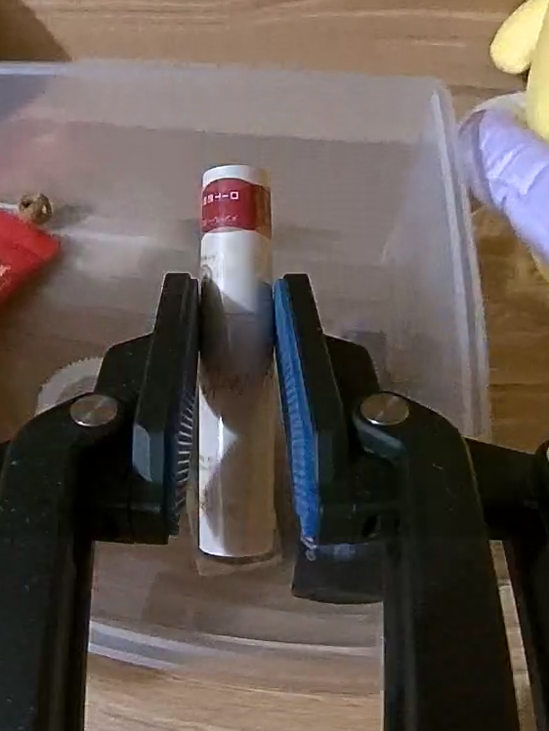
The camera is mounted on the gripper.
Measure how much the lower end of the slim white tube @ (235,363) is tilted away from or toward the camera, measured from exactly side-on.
toward the camera by 1°
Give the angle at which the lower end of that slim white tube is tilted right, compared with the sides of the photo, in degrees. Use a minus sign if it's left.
1
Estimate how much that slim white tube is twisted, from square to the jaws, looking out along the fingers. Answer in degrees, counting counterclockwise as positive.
1
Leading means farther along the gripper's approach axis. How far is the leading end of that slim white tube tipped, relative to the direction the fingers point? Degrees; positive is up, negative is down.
54
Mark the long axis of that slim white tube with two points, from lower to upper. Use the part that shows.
(238,560) and (232,165)
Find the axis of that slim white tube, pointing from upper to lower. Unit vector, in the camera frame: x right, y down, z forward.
[0.03, 1.00, -0.01]
